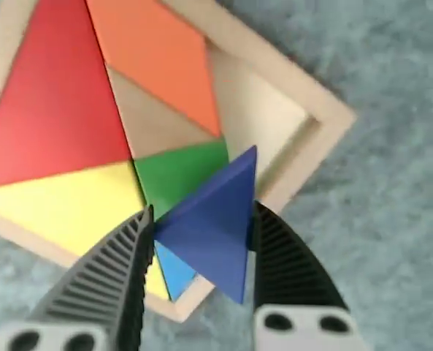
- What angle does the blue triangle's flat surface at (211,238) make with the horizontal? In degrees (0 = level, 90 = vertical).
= 9°.
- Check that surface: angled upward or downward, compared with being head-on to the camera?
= Down.
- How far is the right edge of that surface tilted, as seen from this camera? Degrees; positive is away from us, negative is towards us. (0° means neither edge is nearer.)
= -1
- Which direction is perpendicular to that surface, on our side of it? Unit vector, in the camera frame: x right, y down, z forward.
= (0.01, 0.48, -0.88)
